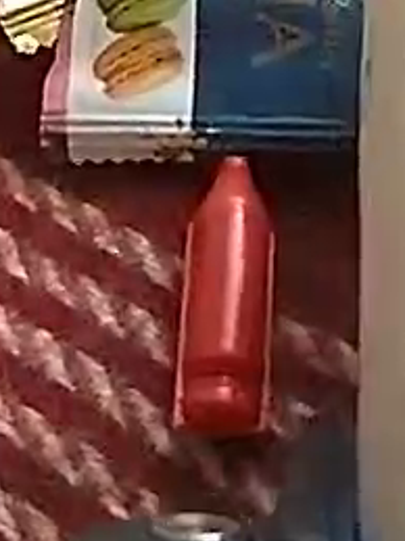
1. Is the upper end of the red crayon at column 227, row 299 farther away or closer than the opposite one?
Farther away.
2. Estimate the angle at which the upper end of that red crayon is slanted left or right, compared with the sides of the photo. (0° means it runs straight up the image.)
4 deg right.
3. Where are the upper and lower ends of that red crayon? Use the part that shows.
column 236, row 155 and column 218, row 442
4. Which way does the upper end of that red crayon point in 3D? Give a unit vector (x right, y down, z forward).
x=0.07, y=-0.81, z=0.58
